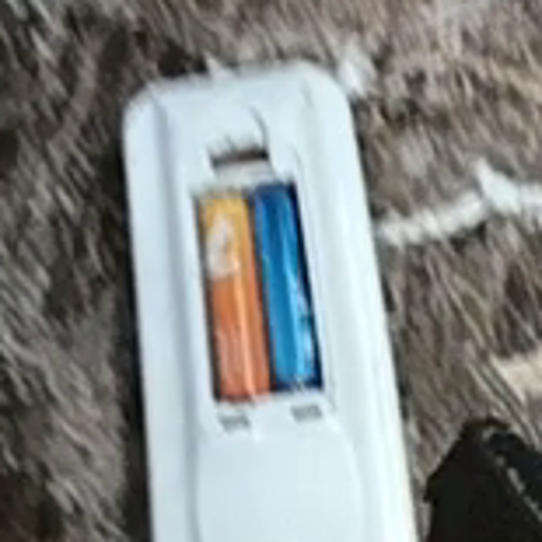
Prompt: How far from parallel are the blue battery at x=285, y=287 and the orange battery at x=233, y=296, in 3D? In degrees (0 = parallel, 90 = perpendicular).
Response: 1 deg

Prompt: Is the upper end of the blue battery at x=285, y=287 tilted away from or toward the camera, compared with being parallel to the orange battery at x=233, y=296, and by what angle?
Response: 1 deg toward the camera

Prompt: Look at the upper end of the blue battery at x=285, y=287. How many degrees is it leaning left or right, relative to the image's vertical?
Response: 9 deg left

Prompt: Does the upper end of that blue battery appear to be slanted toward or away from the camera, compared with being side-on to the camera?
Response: away from the camera

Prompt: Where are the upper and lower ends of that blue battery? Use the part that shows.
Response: x=269, y=185 and x=300, y=390

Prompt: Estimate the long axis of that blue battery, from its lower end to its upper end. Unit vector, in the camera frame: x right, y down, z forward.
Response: [-0.15, -0.94, 0.29]

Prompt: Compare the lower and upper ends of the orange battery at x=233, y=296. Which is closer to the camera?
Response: the lower end

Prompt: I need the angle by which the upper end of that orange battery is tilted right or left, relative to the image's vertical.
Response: 7 deg left

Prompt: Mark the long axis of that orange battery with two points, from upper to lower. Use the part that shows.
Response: x=221, y=195 and x=244, y=398

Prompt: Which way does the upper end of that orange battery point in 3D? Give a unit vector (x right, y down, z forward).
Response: [-0.14, -0.94, 0.30]

